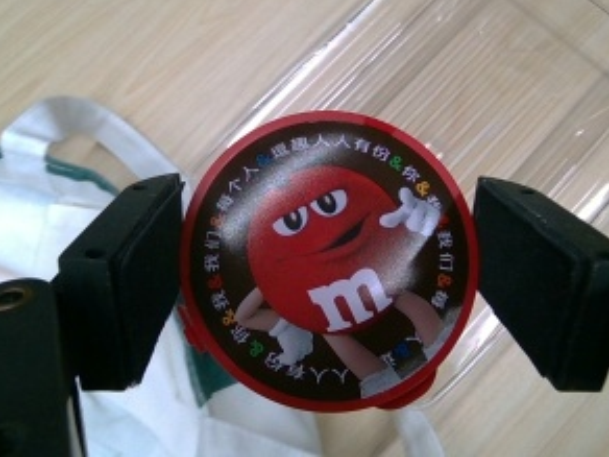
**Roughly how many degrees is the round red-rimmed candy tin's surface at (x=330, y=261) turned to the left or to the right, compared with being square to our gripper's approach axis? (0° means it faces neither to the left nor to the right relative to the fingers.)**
To the left by 1°.

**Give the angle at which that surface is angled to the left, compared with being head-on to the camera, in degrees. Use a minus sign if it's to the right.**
-3

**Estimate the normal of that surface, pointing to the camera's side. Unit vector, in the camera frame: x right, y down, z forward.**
(0.00, -0.01, -1.00)

